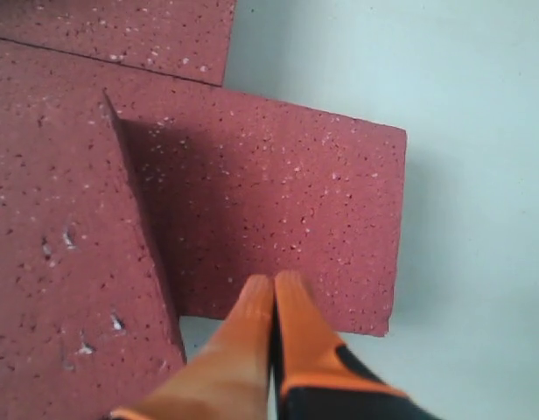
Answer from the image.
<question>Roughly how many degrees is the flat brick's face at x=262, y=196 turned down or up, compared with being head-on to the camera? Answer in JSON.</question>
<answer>{"direction": "up", "degrees": 6}</answer>
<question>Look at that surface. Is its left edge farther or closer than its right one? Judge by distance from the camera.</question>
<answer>closer</answer>
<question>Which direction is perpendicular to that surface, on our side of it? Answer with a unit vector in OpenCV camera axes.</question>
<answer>x=0.20, y=-0.08, z=-0.98</answer>
